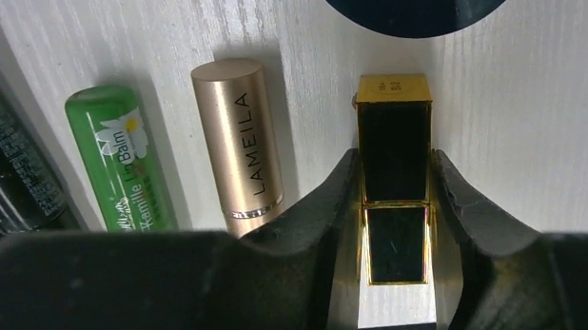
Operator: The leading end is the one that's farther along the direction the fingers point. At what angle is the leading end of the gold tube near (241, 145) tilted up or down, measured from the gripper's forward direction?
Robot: 62° up
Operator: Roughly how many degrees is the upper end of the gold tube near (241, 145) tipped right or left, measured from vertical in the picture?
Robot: 10° left
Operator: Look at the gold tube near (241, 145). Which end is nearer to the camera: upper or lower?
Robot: Upper
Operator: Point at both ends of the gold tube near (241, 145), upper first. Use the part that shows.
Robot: (226, 59) and (257, 232)
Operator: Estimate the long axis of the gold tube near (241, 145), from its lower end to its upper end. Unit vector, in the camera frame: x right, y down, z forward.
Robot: x=-0.12, y=-0.86, z=-0.49
